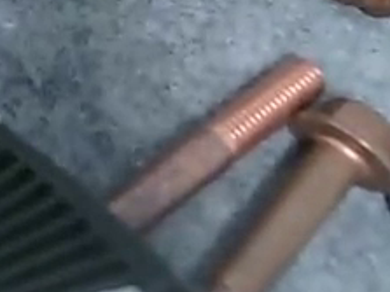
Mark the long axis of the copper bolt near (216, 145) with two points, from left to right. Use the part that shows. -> (120, 222) and (316, 66)
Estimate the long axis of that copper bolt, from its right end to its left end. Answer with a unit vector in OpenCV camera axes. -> x=-0.68, y=0.56, z=-0.47
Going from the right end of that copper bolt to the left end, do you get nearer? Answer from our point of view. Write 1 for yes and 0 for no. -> 1
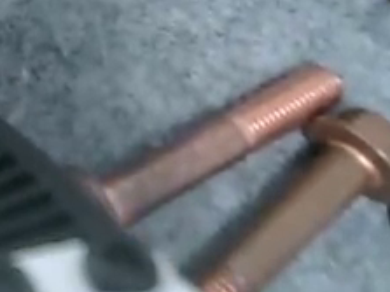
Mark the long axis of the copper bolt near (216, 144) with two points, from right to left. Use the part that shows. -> (335, 74) and (103, 209)
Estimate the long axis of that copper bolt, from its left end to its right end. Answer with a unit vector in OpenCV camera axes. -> x=0.72, y=-0.46, z=0.52
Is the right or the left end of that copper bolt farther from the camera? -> right
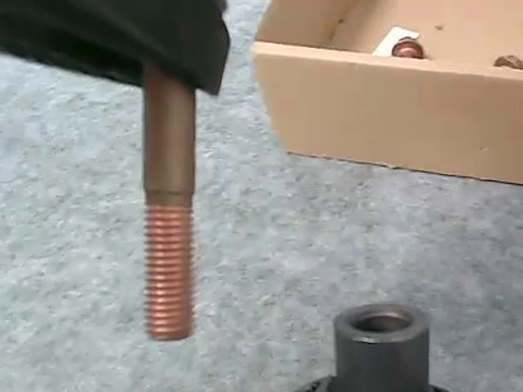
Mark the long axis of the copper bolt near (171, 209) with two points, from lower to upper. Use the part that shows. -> (170, 339) and (171, 69)
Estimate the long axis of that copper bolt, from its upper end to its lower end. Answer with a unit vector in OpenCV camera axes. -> x=-0.05, y=1.00, z=-0.05
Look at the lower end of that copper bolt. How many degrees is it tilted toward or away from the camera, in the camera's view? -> toward by 1 degree
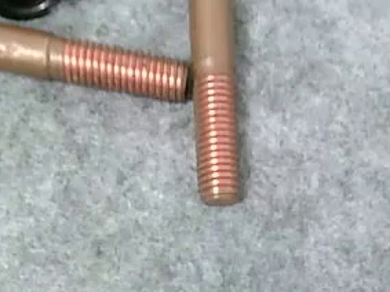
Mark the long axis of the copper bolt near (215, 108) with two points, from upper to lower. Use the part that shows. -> (210, 0) and (219, 204)
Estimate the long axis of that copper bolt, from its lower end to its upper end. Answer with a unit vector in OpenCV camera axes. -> x=-0.03, y=-0.95, z=0.31
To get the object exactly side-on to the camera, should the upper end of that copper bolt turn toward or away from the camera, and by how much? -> turn it toward the camera by 21 degrees
